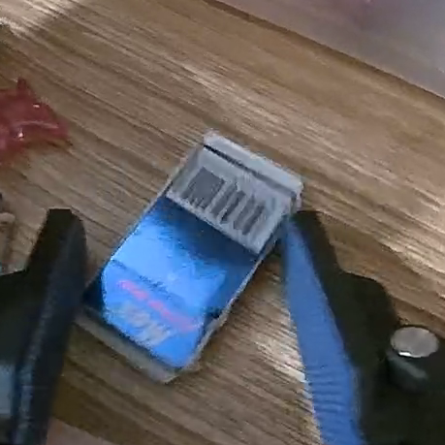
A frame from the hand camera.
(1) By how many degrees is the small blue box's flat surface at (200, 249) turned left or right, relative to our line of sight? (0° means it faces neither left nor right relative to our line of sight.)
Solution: 0°.
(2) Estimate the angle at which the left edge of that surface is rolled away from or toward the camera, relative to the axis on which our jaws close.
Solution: Away from the camera by 2°.
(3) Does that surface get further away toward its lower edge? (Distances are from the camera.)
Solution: No.
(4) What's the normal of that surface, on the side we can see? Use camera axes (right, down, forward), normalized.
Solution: (0.03, -0.41, -0.91)
